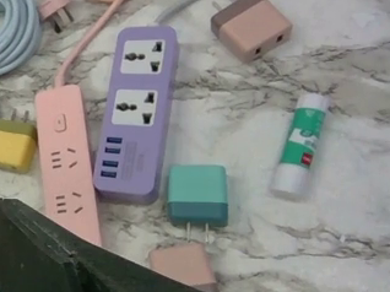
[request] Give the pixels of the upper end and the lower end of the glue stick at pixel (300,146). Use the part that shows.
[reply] (315,94) and (285,198)
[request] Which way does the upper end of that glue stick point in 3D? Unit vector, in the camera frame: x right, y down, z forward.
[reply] x=0.25, y=-0.92, z=0.29
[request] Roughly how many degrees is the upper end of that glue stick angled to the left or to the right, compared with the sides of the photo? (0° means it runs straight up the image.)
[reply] Right by 16°
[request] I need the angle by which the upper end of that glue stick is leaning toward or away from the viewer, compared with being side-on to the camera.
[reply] Away by 19°
